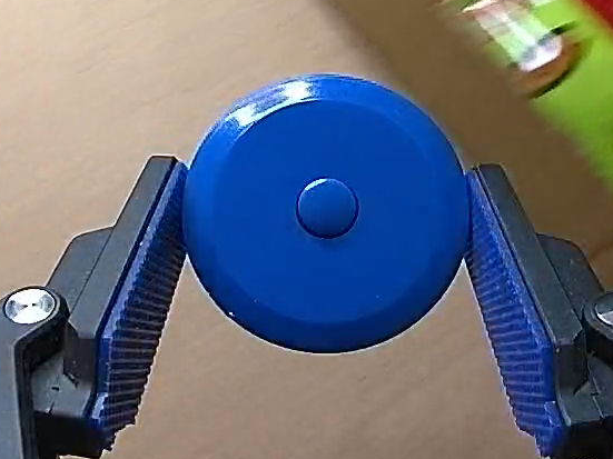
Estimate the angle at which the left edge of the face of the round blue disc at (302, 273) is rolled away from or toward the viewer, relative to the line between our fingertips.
toward by 4 degrees
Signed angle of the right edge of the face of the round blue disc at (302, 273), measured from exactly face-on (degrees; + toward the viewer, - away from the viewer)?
-3
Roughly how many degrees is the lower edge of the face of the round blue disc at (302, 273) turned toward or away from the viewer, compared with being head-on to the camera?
0 degrees
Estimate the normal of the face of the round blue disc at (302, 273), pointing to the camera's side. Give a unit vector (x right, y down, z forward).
x=0.05, y=-0.07, z=-1.00
